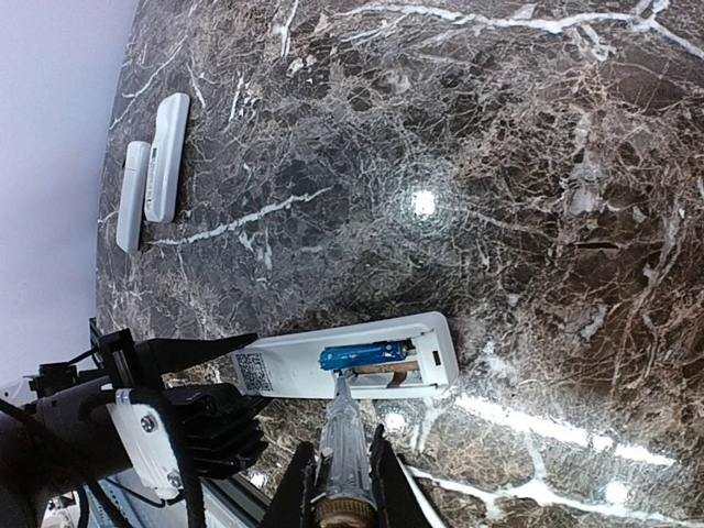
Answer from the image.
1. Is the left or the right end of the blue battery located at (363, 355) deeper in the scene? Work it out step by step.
Ends: left (319, 359); right (406, 350)
Axis, right to left (right, down, forward): (-0.87, 0.21, 0.44)
Result: left
